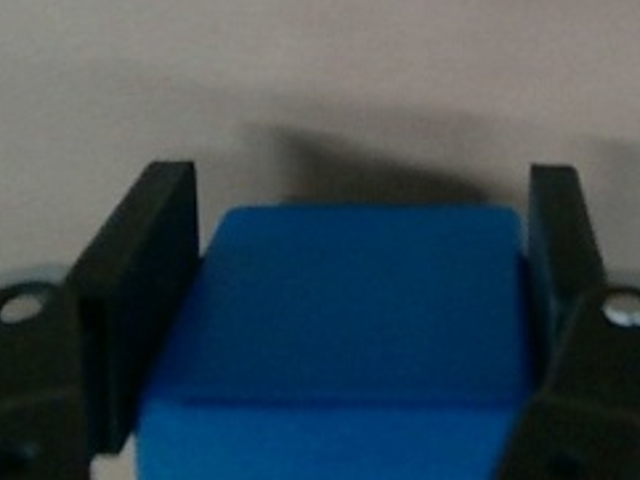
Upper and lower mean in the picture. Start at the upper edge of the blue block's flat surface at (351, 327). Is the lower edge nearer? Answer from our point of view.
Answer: Yes
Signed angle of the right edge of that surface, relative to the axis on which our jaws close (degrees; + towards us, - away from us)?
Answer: 0
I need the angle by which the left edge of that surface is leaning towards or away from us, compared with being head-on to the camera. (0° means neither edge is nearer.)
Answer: 3 degrees away
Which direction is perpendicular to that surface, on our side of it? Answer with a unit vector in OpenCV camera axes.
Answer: (-0.04, -0.88, -0.47)
